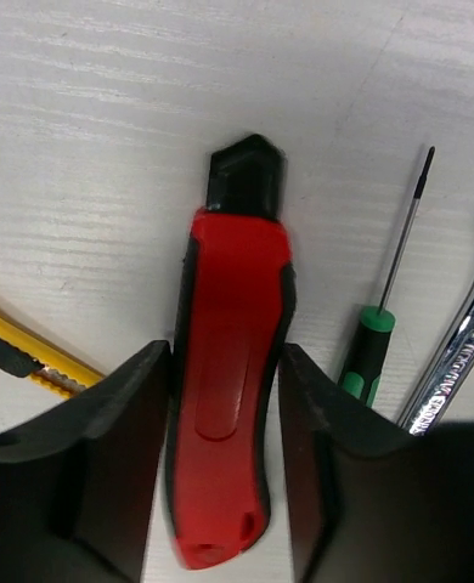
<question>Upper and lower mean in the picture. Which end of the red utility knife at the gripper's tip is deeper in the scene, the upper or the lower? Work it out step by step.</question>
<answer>Ends: upper <252, 134>; lower <203, 570>
Axis, lower to upper (right, down, forward): [0.11, -0.93, -0.36]
Result: lower</answer>
